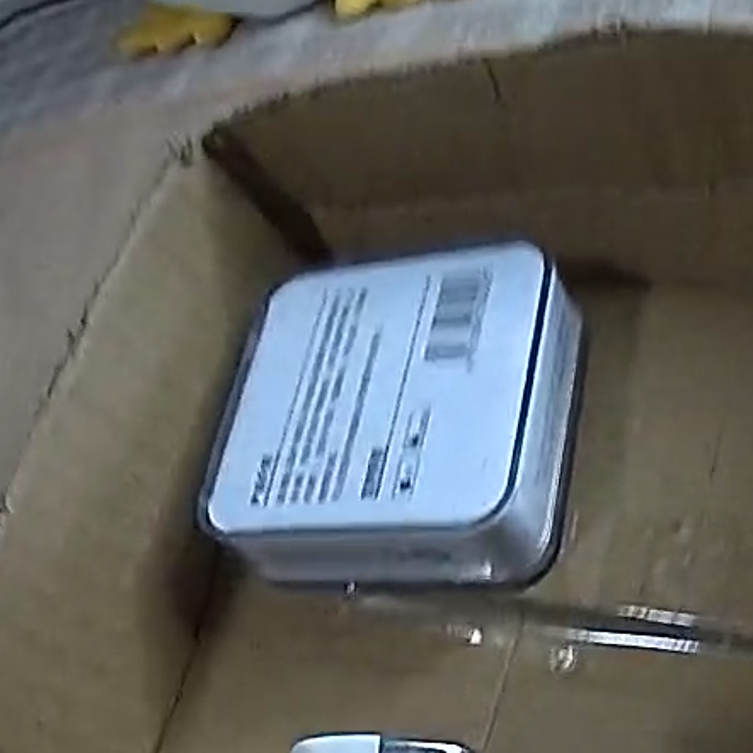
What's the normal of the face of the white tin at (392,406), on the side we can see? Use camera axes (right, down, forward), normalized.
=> [-0.44, -0.55, -0.71]
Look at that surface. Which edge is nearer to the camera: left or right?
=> Right
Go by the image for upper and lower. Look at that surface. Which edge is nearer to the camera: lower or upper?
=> Lower
